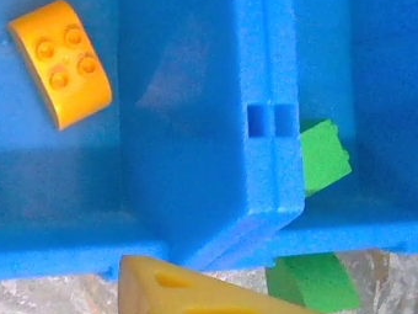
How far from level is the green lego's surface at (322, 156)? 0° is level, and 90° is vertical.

2 degrees

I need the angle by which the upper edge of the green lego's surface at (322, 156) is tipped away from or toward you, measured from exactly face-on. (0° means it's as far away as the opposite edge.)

toward me by 2 degrees

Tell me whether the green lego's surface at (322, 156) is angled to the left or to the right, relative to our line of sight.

to the right

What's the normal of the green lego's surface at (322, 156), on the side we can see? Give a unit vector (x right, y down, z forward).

[0.52, 0.04, -0.85]

